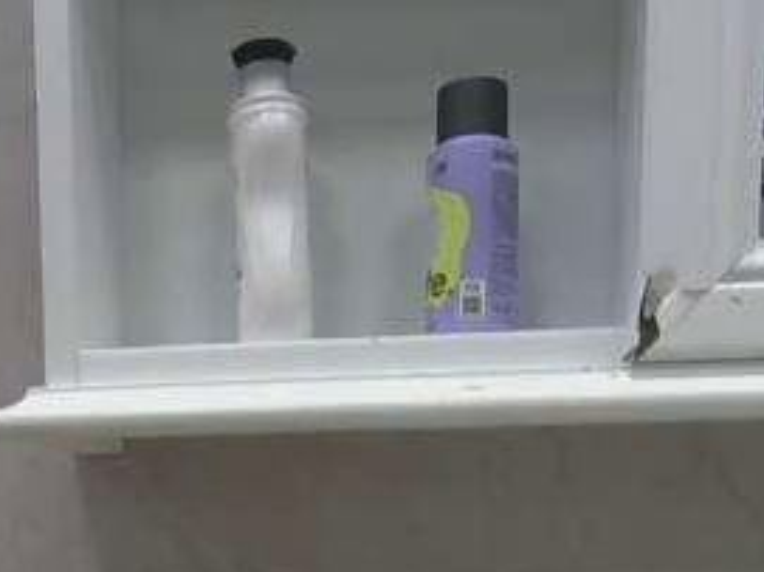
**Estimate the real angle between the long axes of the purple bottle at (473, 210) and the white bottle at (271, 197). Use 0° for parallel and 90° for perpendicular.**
1°.

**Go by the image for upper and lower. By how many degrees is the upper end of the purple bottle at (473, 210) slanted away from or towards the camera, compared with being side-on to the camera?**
19° away.

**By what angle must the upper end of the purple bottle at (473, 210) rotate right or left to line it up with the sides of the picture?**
Turn it 2° right.

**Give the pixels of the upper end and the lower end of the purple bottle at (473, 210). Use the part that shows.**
(469, 78) and (476, 333)

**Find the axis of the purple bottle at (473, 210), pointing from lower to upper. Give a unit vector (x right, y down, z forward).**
(-0.05, -0.96, 0.27)

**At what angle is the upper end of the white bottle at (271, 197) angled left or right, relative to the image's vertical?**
2° left.

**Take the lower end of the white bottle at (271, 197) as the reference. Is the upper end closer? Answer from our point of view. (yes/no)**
No.

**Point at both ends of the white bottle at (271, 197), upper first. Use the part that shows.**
(265, 39) and (276, 340)

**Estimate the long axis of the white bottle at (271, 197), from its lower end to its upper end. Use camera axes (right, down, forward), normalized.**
(-0.05, -0.97, 0.26)

